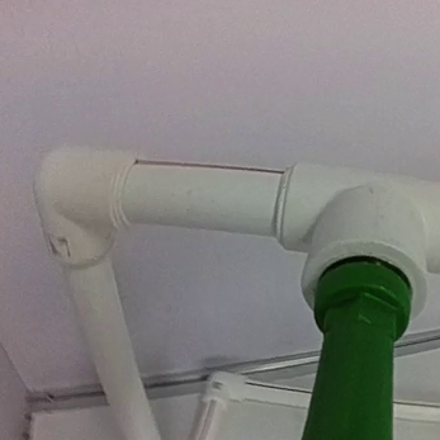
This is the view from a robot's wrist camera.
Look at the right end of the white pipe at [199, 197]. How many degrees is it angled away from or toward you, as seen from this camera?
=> 22 degrees toward me.
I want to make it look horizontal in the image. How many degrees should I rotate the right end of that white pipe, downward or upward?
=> Turn it 6 degrees upward.
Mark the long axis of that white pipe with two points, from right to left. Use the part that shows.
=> [277, 207] and [121, 190]
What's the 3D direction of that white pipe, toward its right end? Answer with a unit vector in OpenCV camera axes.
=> [0.94, 0.13, -0.31]
